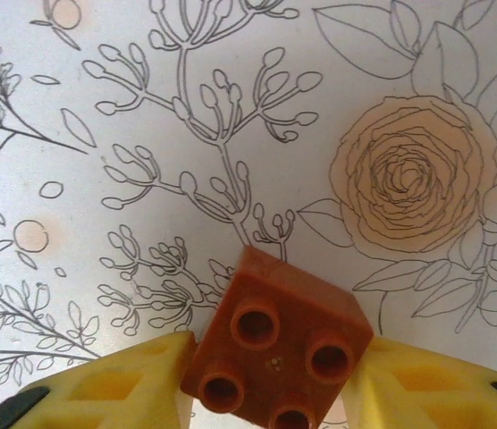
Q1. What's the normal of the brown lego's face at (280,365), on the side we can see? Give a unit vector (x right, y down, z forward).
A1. x=-0.06, y=0.20, z=-0.98

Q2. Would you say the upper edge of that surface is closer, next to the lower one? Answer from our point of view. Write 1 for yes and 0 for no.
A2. 1

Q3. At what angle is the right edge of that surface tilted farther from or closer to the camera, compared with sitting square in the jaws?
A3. closer to the camera by 1°

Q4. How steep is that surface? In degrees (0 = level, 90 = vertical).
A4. 1°

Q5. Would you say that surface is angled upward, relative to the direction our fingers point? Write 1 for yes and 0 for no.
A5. 1

